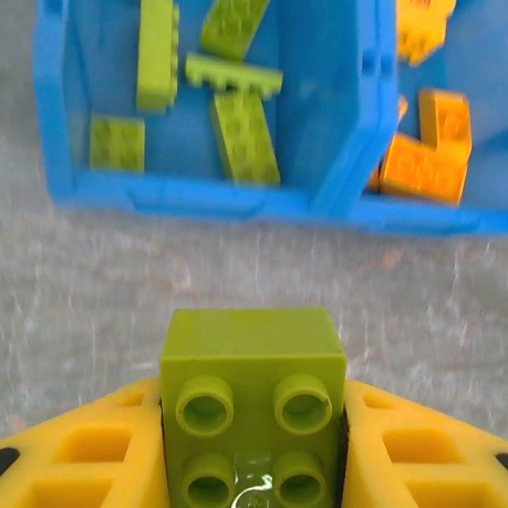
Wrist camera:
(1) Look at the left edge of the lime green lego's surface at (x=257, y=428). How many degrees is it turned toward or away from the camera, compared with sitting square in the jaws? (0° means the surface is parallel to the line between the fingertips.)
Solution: toward by 3 degrees
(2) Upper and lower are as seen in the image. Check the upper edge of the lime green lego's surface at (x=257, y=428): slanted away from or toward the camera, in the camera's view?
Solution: toward
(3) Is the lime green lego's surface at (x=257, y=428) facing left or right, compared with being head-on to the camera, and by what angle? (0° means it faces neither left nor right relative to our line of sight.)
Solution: right by 3 degrees
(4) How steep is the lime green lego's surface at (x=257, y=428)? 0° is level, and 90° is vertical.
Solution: 25 degrees
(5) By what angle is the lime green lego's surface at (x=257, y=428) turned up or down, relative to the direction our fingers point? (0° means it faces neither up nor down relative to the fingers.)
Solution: up by 13 degrees
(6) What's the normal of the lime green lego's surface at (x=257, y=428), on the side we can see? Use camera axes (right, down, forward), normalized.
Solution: [0.04, 0.24, -0.97]
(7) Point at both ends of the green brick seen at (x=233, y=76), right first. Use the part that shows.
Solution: (x=281, y=85) and (x=185, y=67)
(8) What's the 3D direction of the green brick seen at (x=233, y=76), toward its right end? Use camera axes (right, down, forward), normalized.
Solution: [0.96, 0.09, 0.25]
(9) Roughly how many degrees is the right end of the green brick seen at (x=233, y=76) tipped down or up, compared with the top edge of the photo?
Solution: down by 11 degrees
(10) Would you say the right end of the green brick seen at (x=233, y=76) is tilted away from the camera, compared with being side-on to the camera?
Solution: yes
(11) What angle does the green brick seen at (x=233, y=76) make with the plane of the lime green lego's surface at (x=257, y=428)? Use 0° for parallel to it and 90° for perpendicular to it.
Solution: 10 degrees
